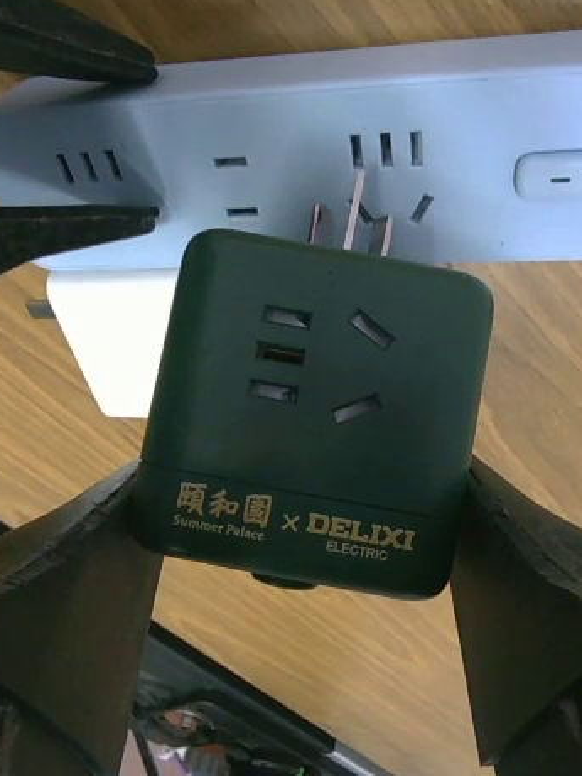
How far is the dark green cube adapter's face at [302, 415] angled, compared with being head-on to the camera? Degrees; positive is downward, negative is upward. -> -4
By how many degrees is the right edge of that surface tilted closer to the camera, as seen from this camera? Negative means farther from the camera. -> 1
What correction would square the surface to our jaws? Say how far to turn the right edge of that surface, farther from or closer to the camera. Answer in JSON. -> {"turn": "closer", "degrees": 2}
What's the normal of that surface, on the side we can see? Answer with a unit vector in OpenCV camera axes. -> [-0.03, -0.11, -0.99]
